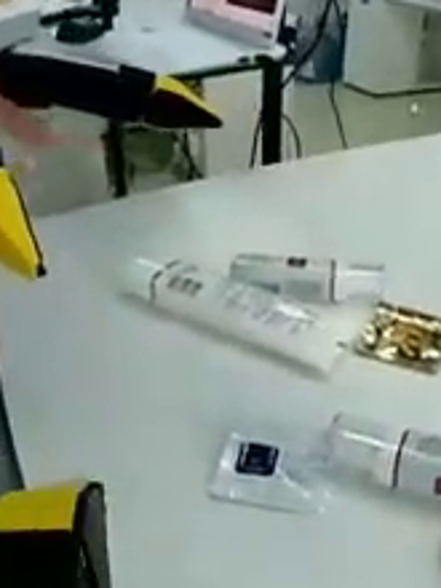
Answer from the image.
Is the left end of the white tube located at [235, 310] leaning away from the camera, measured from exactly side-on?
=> yes
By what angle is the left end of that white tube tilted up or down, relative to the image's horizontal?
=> up by 20°
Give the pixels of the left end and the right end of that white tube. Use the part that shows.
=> [124, 268] and [348, 349]
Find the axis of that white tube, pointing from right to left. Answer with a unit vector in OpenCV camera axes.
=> [-0.86, -0.30, 0.41]
